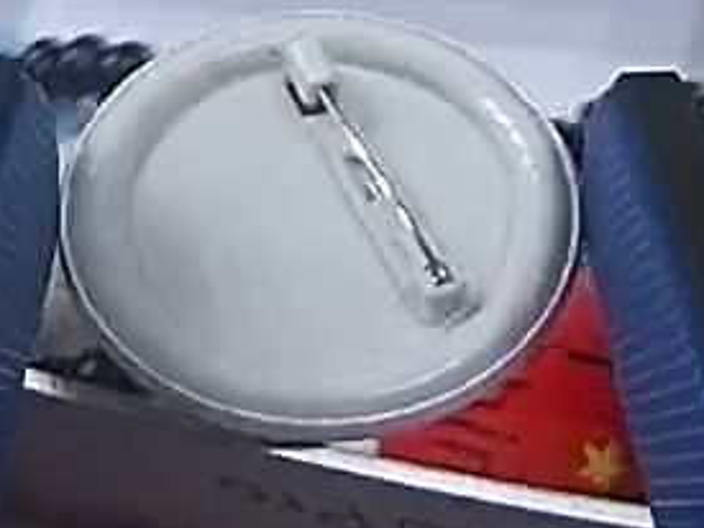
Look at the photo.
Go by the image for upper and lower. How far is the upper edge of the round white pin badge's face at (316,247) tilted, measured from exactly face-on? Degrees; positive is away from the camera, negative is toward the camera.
18
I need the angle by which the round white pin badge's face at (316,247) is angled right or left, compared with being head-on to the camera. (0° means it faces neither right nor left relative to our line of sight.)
Left by 1°.
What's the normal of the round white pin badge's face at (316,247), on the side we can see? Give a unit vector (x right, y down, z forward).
(0.01, -0.29, -0.96)
